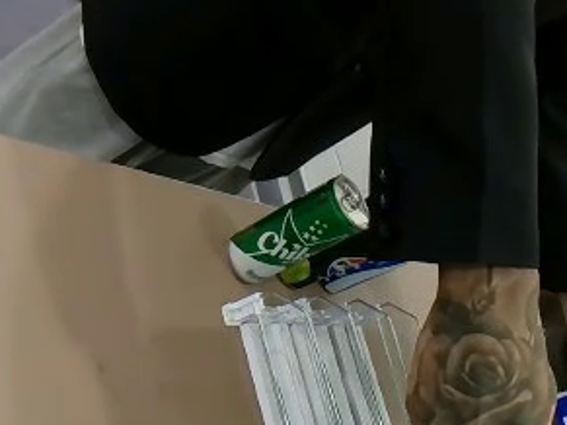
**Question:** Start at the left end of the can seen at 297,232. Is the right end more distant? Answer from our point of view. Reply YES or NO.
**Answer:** NO

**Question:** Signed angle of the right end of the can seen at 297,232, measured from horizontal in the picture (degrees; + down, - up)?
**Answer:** -27

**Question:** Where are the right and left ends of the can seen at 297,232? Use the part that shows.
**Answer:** 363,199 and 232,266

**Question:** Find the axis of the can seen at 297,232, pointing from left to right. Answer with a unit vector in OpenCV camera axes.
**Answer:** (0.77, -0.41, -0.49)

